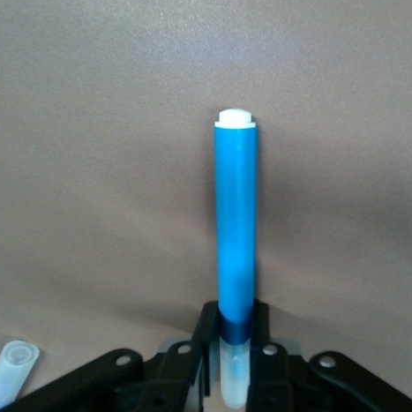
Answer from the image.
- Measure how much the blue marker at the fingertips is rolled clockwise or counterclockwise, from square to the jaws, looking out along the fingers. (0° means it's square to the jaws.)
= 2 degrees CW
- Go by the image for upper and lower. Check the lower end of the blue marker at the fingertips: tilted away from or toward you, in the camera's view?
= away
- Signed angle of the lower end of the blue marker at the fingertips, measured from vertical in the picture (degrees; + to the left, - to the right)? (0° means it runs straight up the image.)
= 0
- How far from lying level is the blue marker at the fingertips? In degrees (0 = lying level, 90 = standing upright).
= 3 degrees
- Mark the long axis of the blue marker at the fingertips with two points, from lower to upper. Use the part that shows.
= (235, 408) and (236, 109)
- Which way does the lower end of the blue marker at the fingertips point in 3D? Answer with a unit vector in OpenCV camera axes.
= (0.02, 0.95, 0.32)
